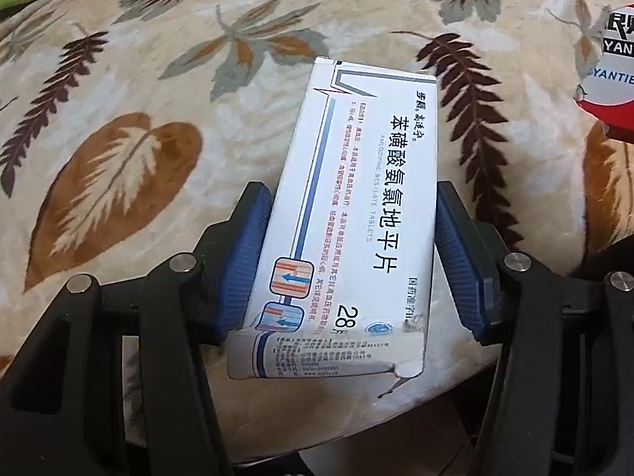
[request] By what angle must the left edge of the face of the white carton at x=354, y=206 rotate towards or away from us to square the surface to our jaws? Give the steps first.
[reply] Normal (right, down, forward): x=-0.06, y=-0.28, z=-0.96
Line between the fingertips: x=1.00, y=0.02, z=-0.07
Result: 0°
